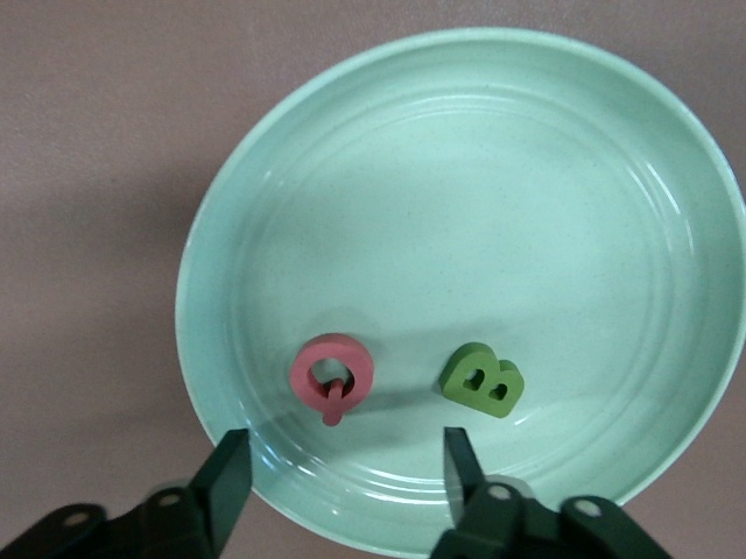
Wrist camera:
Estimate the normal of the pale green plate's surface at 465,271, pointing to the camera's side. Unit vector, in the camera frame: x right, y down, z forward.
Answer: [0.01, 0.32, -0.95]
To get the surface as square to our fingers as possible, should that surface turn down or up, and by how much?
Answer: Turn it up by 12 degrees
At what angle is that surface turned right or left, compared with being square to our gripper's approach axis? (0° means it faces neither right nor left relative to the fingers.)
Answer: 0 degrees
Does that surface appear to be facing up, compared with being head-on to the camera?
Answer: No
